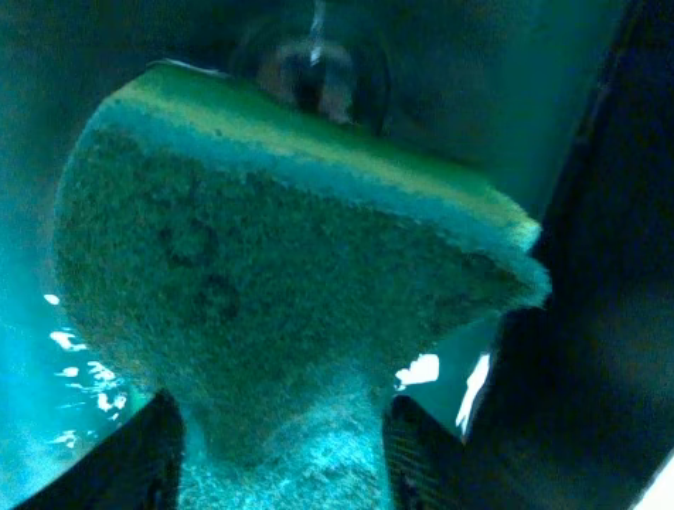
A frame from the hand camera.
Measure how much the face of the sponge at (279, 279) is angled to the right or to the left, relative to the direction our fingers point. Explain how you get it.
Normal (right, down, forward): [0.08, 0.48, -0.87]
Fingers: [-0.10, -0.44, 0.89]
Result: 1 deg left
